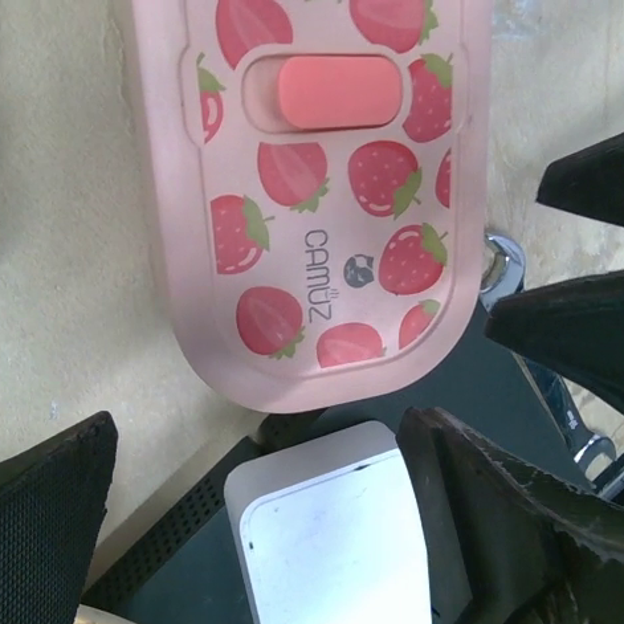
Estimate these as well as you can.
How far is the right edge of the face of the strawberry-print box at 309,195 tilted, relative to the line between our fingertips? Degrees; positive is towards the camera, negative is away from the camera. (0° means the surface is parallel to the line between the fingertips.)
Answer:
-20
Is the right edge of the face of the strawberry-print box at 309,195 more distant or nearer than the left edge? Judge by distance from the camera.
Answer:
more distant
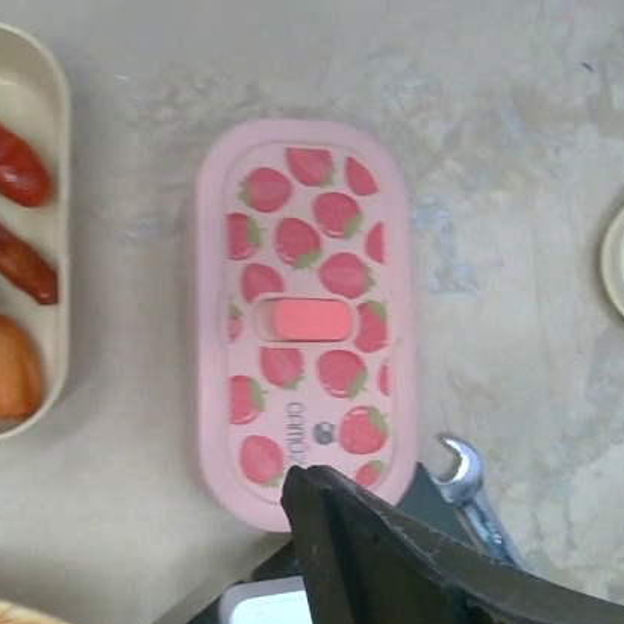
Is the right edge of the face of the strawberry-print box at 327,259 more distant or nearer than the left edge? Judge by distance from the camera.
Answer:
more distant
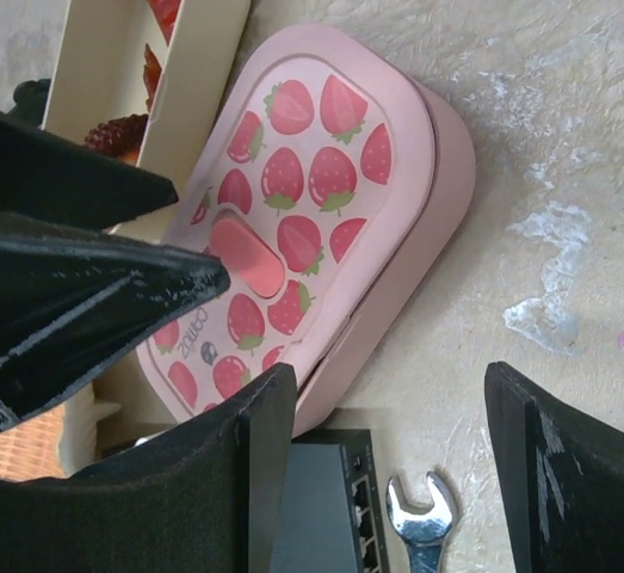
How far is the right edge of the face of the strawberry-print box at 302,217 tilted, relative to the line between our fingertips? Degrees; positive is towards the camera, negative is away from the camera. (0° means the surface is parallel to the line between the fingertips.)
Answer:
28
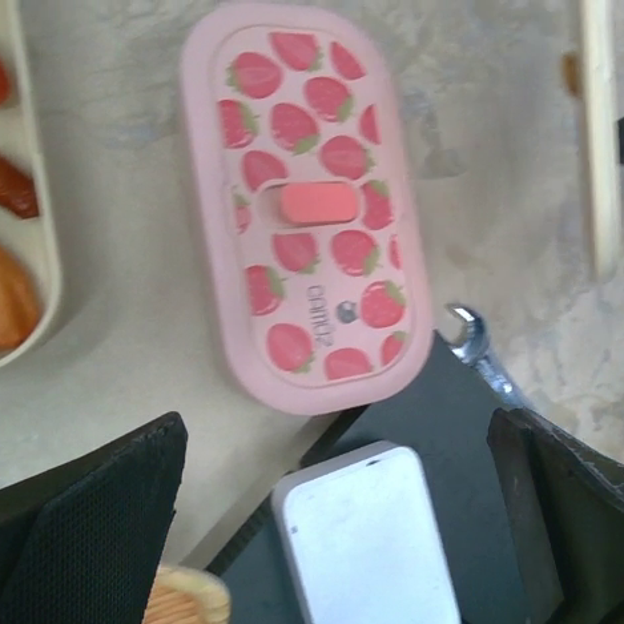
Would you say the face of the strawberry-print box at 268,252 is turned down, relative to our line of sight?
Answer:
no
